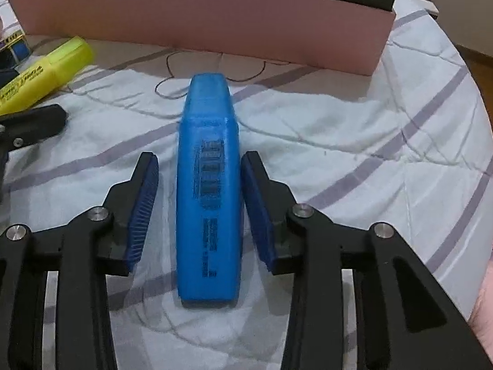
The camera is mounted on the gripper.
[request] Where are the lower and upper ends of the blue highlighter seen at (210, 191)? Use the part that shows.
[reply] (209, 308) and (209, 72)
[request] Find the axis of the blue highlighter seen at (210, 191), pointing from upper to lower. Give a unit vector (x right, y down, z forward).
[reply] [0.06, 0.95, -0.30]
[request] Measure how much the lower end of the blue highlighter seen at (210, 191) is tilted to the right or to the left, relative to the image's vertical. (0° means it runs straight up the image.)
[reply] 0°
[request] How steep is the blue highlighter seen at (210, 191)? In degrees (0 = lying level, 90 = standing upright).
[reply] 6°
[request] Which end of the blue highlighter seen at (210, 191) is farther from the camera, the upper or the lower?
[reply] Upper
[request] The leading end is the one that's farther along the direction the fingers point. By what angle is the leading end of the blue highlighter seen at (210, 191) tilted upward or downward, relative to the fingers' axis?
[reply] 38° up
